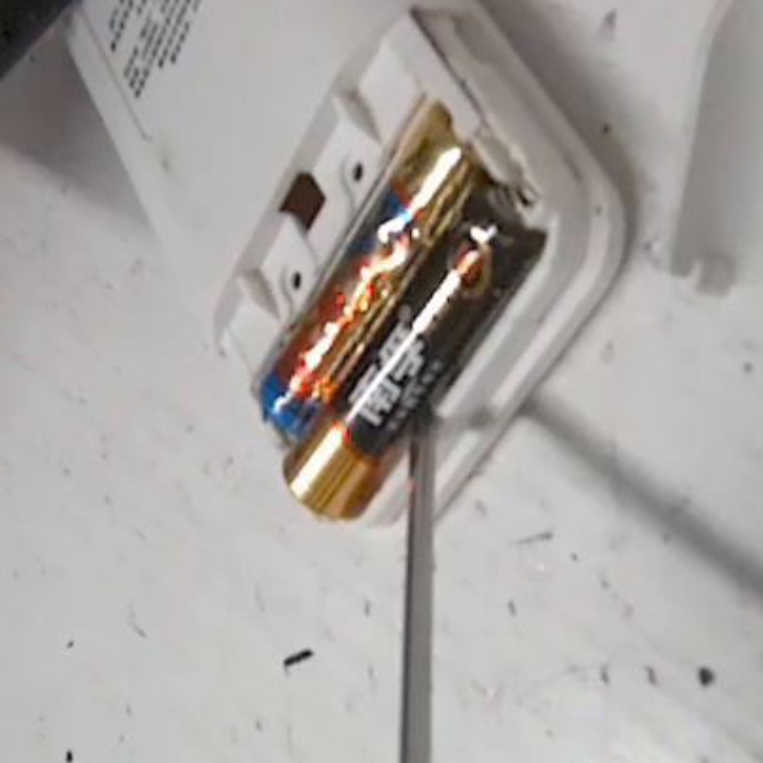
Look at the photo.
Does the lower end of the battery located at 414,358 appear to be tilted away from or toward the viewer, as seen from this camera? away
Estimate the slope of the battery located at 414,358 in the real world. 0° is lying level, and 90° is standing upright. 4°
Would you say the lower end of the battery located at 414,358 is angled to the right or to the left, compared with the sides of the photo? left
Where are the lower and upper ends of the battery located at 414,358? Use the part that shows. 309,508 and 521,204
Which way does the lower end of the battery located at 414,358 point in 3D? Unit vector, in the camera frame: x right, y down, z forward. [-0.53, 0.71, 0.47]
